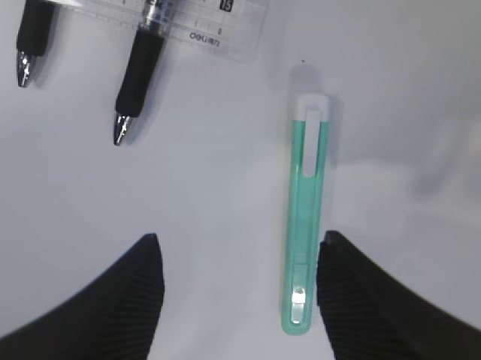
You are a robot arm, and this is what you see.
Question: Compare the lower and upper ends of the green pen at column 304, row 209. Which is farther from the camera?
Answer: The lower end.

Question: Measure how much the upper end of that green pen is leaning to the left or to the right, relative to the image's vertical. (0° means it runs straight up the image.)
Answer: To the right by 4°.

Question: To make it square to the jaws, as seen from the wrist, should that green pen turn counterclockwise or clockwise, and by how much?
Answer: 0°.

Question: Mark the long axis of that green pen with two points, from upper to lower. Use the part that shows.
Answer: column 313, row 93 and column 296, row 335

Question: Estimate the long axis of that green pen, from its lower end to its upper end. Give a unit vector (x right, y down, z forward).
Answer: x=0.01, y=-0.93, z=-0.36

